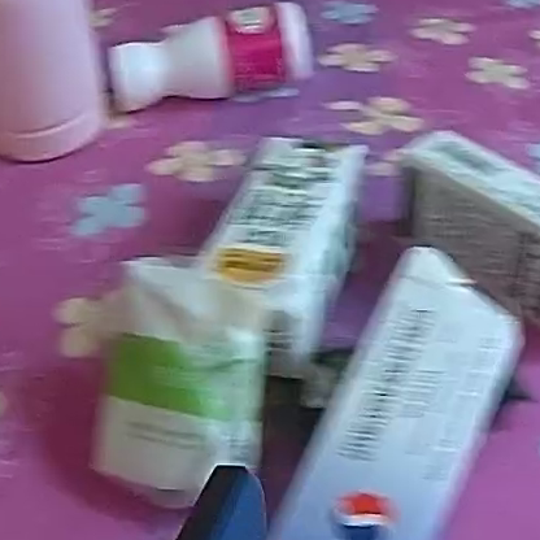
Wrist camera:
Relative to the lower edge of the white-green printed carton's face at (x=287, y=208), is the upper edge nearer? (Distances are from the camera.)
no
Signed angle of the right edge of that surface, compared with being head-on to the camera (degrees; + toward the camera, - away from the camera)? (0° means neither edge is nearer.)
5
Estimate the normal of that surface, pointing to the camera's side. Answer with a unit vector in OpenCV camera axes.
x=-0.07, y=-0.78, z=-0.62
